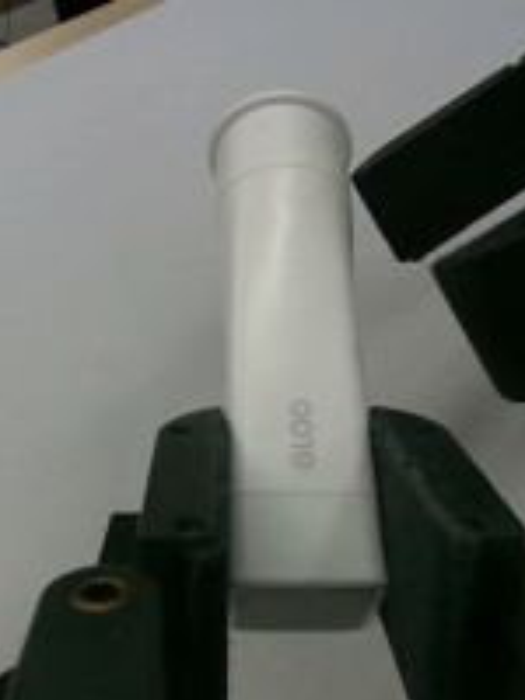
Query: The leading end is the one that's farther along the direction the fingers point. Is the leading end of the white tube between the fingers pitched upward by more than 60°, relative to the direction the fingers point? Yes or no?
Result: no
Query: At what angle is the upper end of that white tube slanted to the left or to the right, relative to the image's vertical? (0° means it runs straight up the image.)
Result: 3° left
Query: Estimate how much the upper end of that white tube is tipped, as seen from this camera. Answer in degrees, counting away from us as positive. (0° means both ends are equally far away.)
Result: 39
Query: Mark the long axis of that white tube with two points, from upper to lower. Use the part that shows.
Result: (x=278, y=92) and (x=311, y=629)
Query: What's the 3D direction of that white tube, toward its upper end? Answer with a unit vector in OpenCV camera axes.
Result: x=-0.03, y=-0.81, z=0.58
